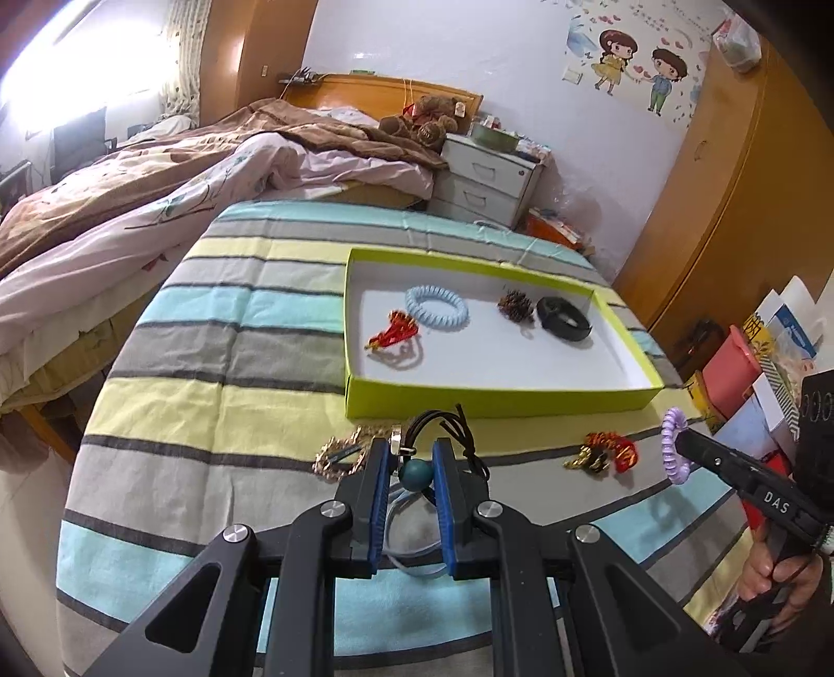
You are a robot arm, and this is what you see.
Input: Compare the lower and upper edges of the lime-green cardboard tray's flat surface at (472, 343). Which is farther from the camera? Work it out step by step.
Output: Normal (right, down, forward): x=0.23, y=-0.72, z=-0.66
Result: upper
